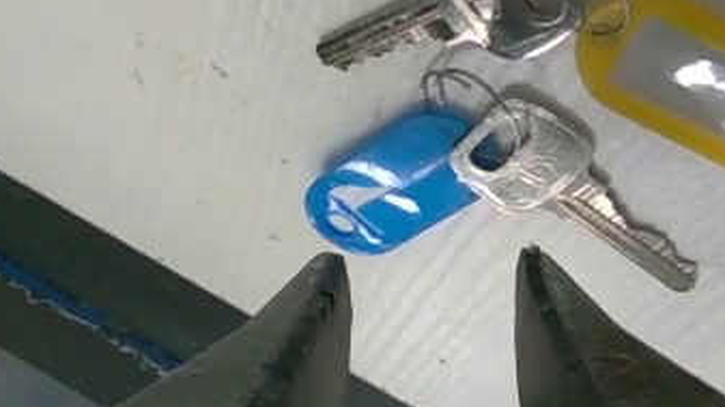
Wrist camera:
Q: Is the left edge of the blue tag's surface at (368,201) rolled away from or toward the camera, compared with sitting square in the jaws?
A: Away from the camera.
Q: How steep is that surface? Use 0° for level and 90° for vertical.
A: 6°.
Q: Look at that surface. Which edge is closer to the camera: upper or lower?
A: The upper edge.
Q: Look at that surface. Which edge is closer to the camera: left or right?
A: The right edge.
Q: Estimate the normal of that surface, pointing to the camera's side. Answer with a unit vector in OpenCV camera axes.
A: (-0.46, 0.62, -0.63)
